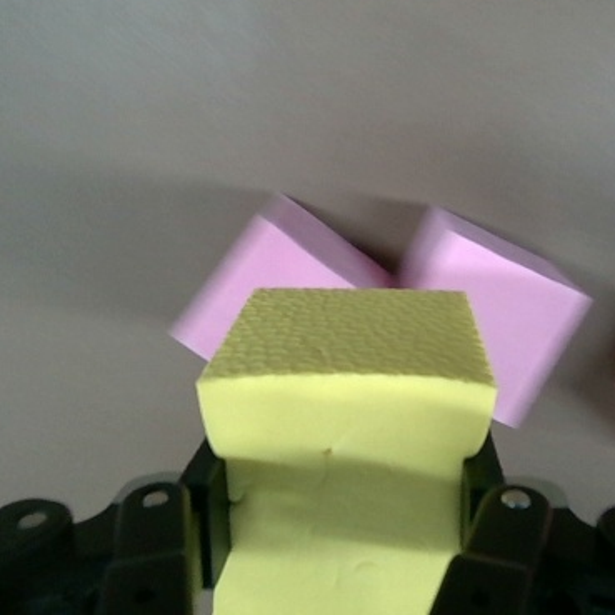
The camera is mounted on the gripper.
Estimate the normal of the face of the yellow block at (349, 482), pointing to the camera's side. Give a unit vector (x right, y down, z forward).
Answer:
(-0.11, 0.36, -0.93)
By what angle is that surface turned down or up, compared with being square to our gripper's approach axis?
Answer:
9 deg down.
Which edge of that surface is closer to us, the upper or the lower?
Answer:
The upper edge.
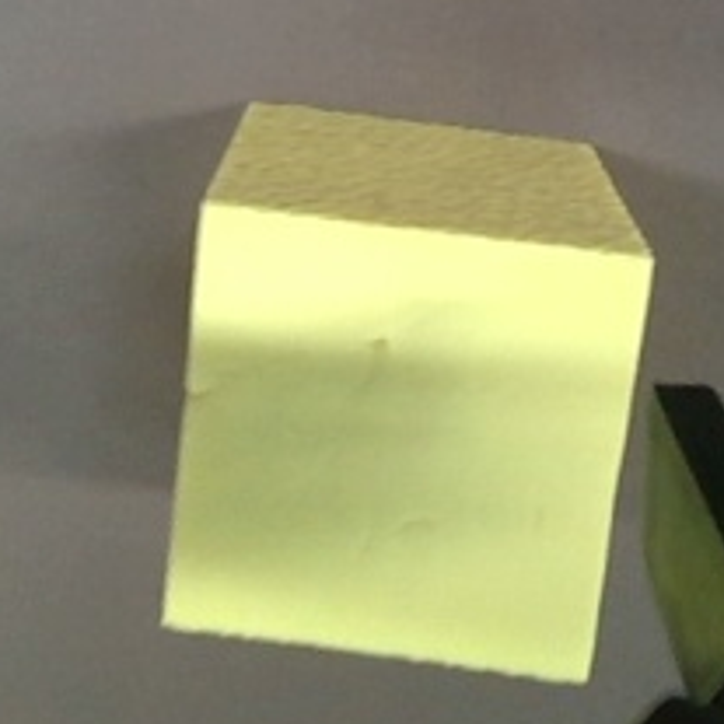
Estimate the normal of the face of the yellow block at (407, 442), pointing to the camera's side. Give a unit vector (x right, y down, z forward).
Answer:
(-0.02, 0.39, -0.92)
